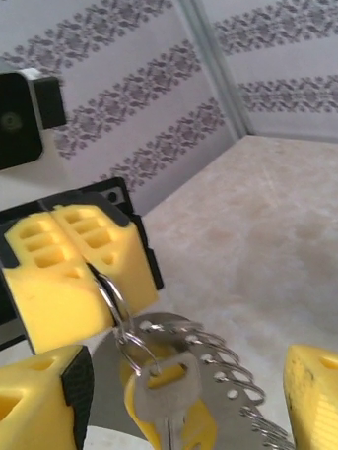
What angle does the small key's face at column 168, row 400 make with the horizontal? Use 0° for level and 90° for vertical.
89 degrees
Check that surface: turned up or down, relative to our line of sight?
Down
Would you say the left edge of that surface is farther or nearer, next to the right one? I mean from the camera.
Nearer
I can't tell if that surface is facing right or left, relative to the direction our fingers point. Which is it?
Right
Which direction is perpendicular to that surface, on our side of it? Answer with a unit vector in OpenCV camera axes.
x=0.47, y=0.23, z=-0.85
